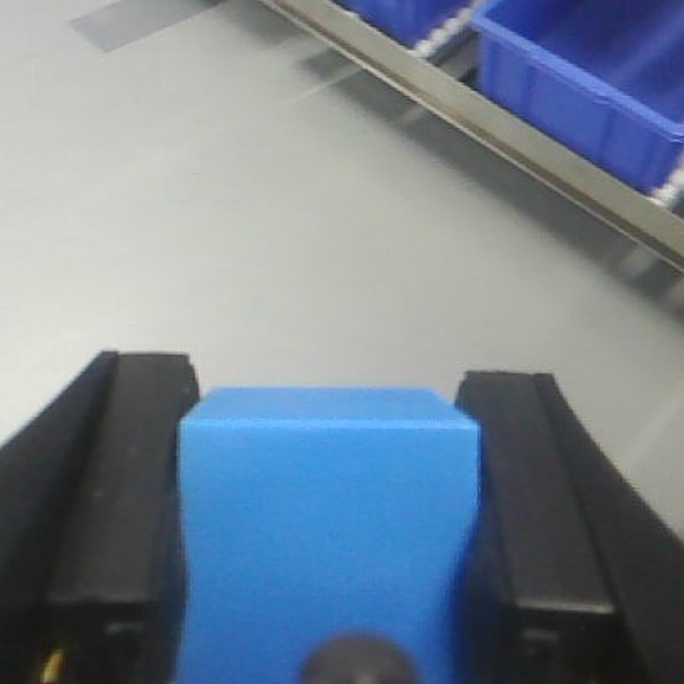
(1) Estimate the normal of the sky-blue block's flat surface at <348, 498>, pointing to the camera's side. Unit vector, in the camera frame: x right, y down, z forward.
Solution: (0.07, 0.06, -1.00)
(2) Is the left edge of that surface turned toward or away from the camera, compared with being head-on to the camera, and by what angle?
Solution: 4° toward the camera
